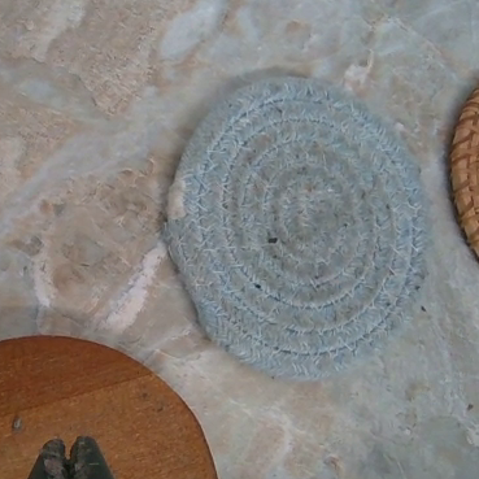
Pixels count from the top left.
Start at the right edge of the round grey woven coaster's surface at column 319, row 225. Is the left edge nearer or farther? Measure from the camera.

Nearer.

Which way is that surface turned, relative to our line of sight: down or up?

Up.

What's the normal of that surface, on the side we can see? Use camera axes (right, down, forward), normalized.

[0.50, -0.19, -0.84]

